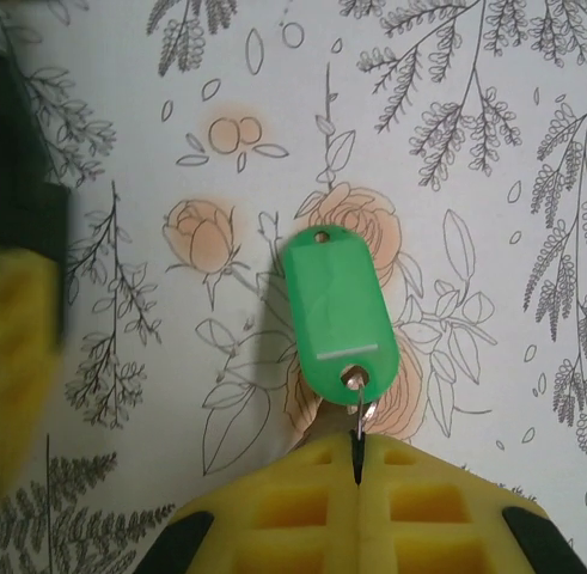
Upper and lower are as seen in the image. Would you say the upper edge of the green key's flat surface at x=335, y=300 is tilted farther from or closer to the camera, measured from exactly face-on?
Farther from the camera.

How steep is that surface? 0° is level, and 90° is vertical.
23°.

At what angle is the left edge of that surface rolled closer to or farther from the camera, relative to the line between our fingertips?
3° closer to the camera.

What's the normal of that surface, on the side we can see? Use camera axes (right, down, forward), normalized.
(-0.09, -0.32, -0.95)

